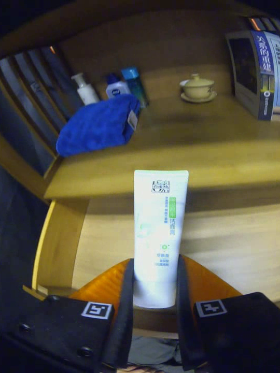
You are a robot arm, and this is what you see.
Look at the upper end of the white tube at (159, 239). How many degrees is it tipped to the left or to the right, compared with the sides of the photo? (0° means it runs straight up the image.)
5° right
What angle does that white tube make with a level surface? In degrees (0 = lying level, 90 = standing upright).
29°
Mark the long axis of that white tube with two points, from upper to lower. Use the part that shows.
(165, 169) and (152, 309)
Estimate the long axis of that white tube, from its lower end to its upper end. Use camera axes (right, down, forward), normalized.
[0.08, -0.99, 0.07]
